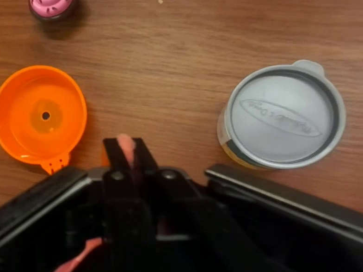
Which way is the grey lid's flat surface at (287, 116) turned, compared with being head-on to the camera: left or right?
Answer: Right.
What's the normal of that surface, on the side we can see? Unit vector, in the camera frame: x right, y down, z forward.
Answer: x=0.07, y=0.01, z=-1.00
